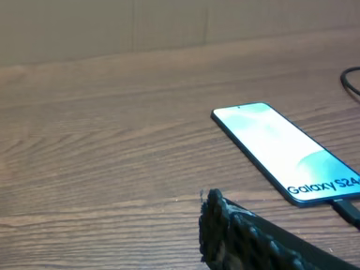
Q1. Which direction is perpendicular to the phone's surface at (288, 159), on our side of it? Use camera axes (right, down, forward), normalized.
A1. x=0.08, y=-0.79, z=-0.60

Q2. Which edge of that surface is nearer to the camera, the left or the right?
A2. Left.

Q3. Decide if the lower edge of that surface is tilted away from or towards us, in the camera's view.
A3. Towards.

